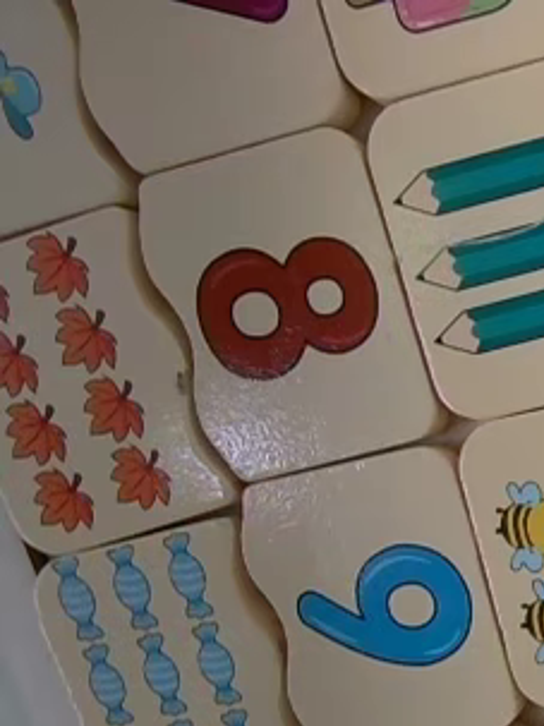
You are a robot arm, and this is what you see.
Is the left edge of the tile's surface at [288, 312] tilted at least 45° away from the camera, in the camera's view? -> No
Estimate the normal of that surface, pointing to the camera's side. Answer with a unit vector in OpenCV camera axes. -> x=-0.49, y=0.01, z=-0.87
